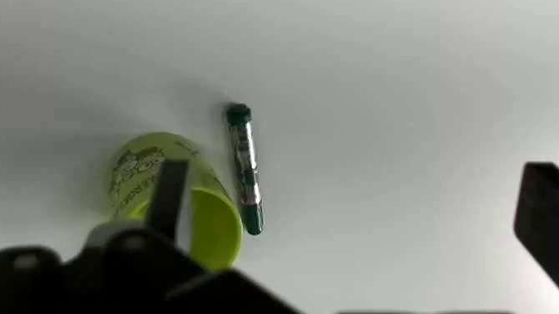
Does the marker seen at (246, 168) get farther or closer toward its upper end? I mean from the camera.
Closer
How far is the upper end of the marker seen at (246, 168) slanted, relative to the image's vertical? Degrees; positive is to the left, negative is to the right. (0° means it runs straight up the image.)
8
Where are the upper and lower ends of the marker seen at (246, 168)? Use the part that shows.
(237, 103) and (255, 234)
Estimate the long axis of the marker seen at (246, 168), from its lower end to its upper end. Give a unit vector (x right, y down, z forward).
x=-0.09, y=-0.85, z=-0.51
